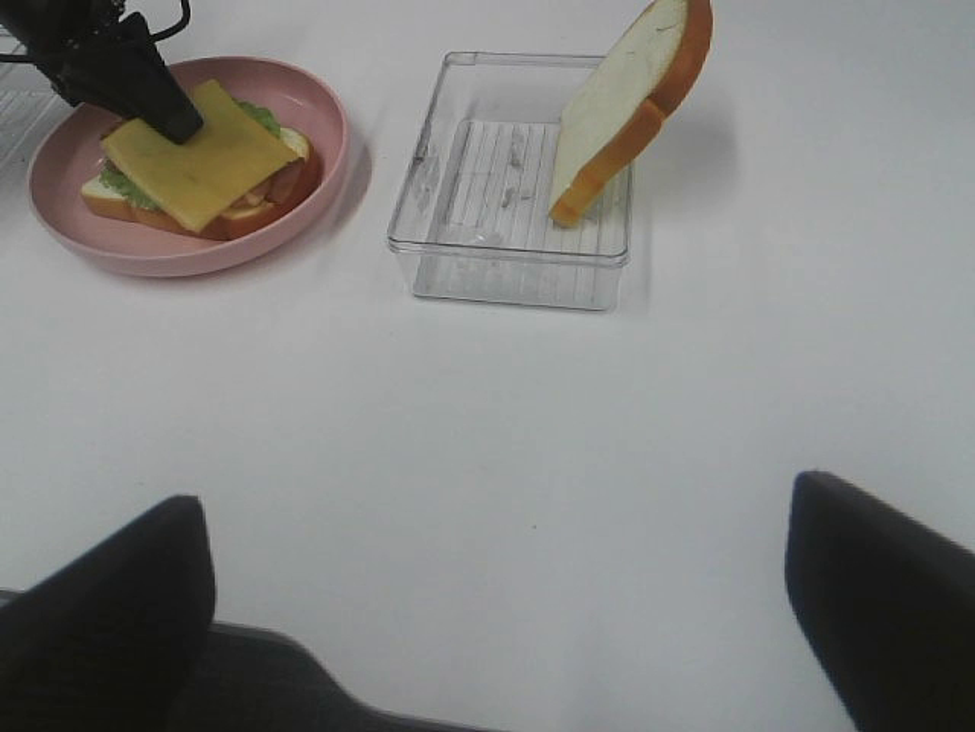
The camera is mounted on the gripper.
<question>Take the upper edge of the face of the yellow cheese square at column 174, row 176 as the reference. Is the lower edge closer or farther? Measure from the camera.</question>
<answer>Closer</answer>
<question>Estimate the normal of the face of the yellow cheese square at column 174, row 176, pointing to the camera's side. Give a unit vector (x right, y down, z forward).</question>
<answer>[0.26, -0.51, -0.82]</answer>
